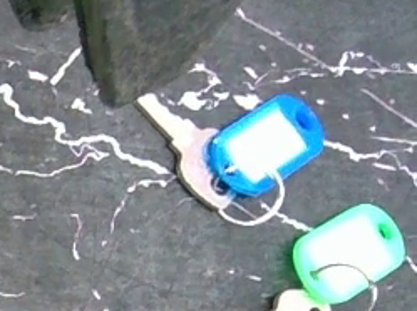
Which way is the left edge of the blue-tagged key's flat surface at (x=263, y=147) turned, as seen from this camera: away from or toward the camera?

Toward

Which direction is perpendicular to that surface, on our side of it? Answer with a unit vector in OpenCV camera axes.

(0.70, -0.42, -0.58)

